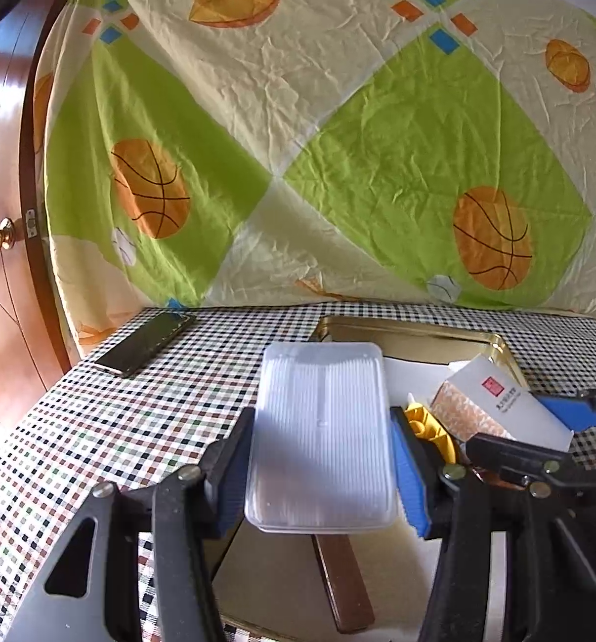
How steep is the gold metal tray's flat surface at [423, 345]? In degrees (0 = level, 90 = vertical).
89°.
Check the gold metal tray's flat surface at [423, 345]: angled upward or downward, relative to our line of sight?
Down.
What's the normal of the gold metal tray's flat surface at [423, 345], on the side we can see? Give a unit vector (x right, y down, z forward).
(-0.27, 0.40, -0.87)
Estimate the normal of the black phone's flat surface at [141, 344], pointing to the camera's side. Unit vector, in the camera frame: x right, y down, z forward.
(-0.04, -0.90, -0.44)
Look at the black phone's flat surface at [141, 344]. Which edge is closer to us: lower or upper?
Lower.
